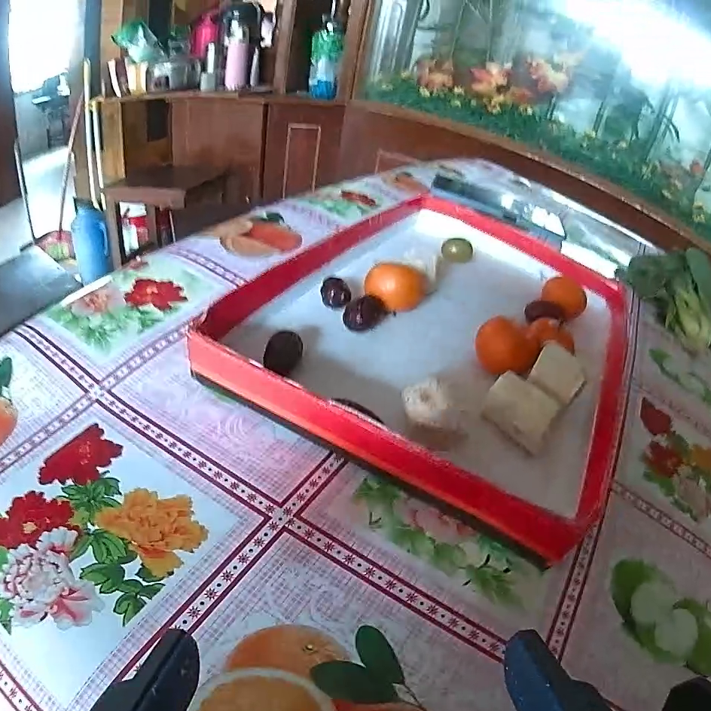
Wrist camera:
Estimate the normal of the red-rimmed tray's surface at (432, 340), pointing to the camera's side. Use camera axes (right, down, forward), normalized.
x=0.16, y=-0.77, z=-0.61
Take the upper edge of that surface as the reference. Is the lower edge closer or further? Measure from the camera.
Closer
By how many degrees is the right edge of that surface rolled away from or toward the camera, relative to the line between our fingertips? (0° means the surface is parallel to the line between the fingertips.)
8 degrees away
